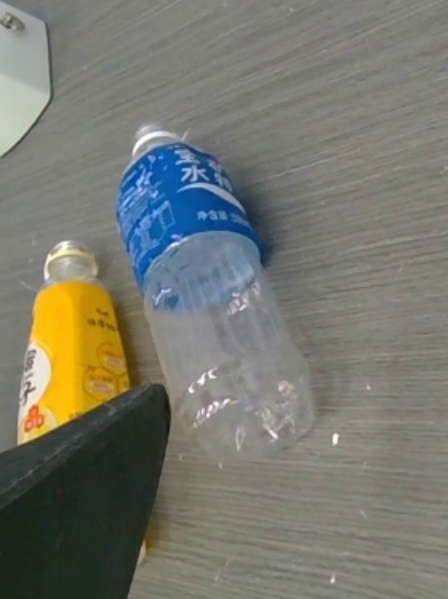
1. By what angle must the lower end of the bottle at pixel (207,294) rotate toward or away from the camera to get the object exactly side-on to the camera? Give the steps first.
Ends: lower (263,454); upper (148,124)
Axis, upper to lower (right, down, forward): [0.27, 0.77, -0.58]
Result: turn it 38 deg away from the camera
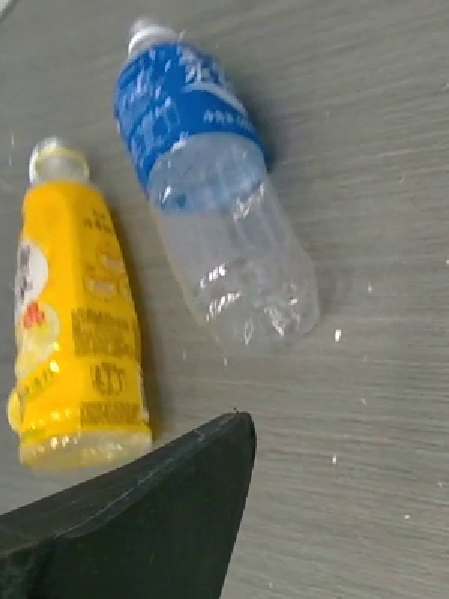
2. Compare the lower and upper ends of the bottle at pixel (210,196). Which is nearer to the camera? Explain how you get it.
Ends: lower (271,348); upper (140,19)
Axis, upper to lower (right, down, forward): [0.30, 0.83, -0.47]
Result: the lower end
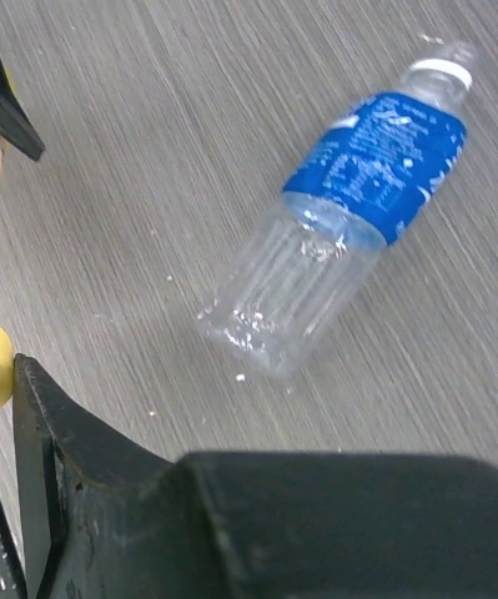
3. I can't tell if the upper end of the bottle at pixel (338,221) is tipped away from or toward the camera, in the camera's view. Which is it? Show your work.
Ends: upper (472,45); lower (237,356)
Axis, lower to upper (right, down, forward): [0.55, -0.83, 0.12]
Result: away from the camera
